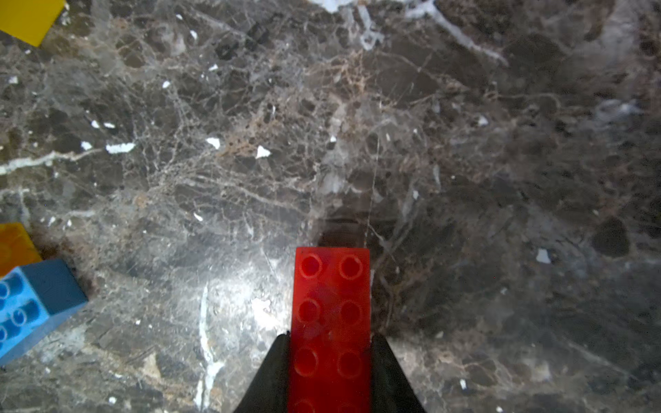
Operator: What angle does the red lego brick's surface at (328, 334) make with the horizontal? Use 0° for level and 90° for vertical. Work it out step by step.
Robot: Normal (right, down, forward): [0.05, -0.34, -0.94]
Up: [-0.09, 0.04, -0.99]
Result: 24°
